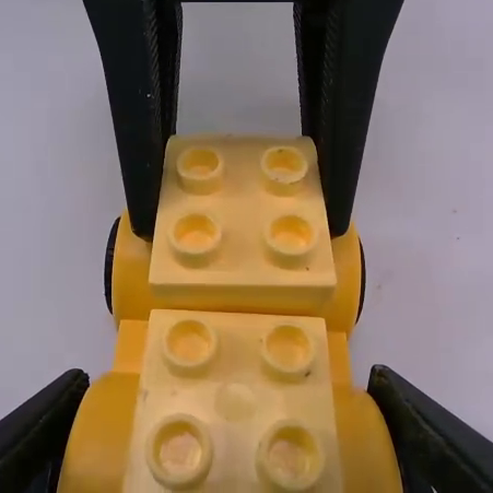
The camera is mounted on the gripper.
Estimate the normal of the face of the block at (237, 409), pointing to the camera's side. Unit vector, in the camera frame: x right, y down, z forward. (0.06, -0.53, -0.85)
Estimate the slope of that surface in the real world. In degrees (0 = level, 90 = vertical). 3 degrees.
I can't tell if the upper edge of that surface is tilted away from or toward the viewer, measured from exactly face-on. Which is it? Away from the viewer.
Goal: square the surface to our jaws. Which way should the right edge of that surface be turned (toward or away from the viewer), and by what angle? Turn it 2 degrees toward the viewer.
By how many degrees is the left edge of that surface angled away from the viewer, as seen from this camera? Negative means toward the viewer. -2
